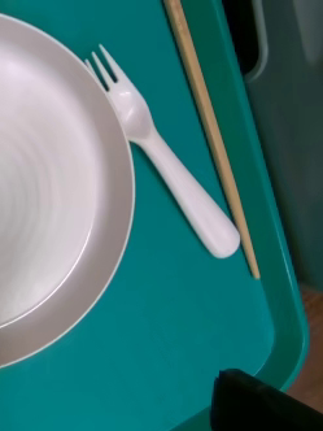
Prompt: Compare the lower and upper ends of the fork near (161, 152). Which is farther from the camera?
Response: the lower end

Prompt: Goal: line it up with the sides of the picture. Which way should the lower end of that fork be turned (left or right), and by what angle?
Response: turn it left by 34°

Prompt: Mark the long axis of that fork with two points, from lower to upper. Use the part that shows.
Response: (230, 255) and (92, 52)

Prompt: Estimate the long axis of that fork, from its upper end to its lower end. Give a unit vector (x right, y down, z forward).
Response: [0.50, 0.71, 0.50]

